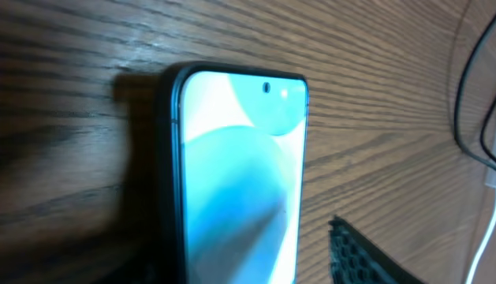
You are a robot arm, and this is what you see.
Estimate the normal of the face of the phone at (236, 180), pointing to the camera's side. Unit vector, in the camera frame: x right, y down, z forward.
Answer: x=0.64, y=0.11, z=-0.76
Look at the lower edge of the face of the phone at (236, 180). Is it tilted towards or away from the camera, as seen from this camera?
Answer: away
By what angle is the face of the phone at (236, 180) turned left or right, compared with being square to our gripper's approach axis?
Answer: 42° right
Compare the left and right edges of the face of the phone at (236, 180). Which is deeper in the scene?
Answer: right
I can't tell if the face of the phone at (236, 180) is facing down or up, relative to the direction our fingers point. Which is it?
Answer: up
